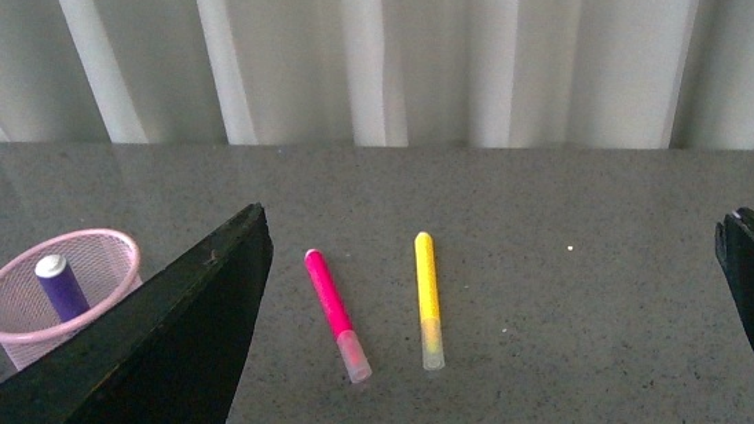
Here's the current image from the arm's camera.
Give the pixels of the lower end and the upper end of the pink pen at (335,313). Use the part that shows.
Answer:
(363,380) and (309,250)
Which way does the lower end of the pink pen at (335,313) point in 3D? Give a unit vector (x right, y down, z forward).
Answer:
[0.37, 0.62, -0.69]
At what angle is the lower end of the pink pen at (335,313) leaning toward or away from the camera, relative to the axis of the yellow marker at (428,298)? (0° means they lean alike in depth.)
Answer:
6° toward the camera
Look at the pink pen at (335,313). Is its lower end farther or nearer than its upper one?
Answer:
nearer
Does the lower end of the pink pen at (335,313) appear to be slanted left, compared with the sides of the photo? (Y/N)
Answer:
N
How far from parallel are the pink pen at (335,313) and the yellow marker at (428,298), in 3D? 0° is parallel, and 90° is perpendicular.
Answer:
22°
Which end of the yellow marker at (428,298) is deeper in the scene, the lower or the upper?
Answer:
the upper end
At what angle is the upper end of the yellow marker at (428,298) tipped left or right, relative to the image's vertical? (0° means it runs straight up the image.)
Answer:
5° left
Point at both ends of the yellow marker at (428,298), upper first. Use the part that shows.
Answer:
(422,232) and (434,369)
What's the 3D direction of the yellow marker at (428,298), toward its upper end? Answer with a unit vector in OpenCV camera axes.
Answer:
[-0.01, -0.75, 0.66]
